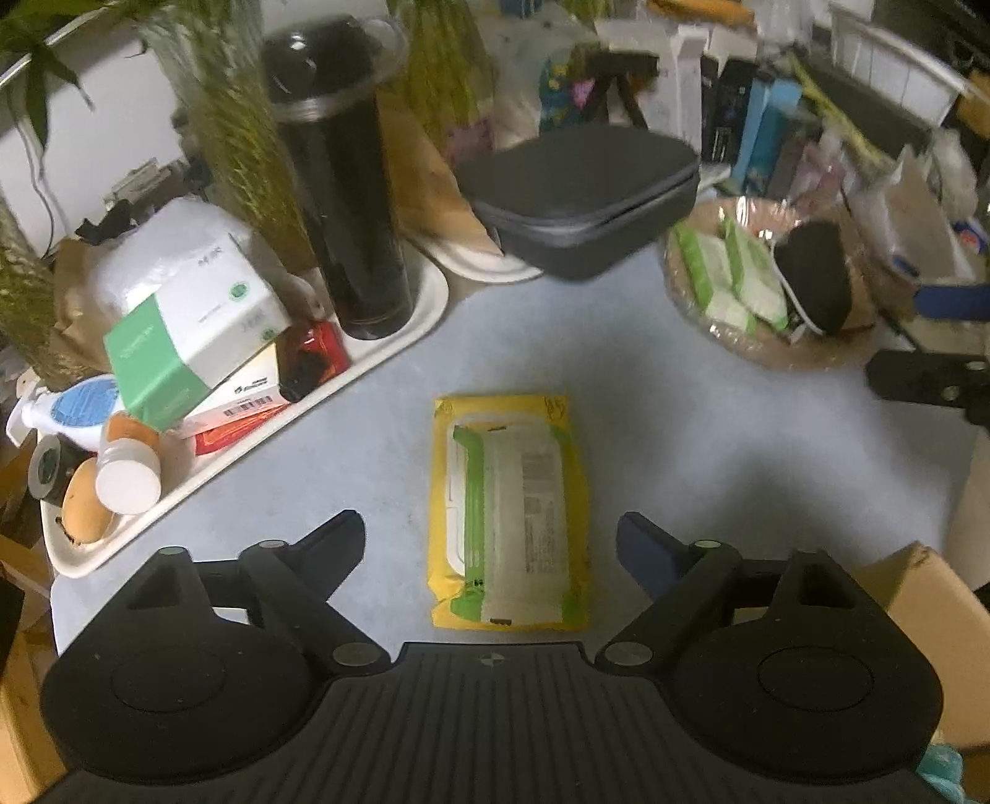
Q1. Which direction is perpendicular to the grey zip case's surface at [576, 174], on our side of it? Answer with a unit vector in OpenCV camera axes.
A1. x=-0.14, y=-0.54, z=-0.83

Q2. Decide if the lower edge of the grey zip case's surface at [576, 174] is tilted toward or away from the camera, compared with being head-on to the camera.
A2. toward

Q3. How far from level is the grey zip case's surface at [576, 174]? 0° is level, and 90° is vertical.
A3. 7°

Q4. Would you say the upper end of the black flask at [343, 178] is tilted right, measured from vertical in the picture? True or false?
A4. false

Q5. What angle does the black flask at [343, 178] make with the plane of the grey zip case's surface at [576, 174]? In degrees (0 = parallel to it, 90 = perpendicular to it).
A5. 80°

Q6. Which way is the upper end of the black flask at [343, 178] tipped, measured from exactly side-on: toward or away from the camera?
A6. toward

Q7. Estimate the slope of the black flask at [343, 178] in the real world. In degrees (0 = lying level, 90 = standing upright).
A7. 87°

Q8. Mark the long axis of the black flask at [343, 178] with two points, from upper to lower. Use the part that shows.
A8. [317, 19] and [379, 339]

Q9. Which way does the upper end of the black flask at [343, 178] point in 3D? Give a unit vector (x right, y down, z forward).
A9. x=0.03, y=-0.56, z=-0.83

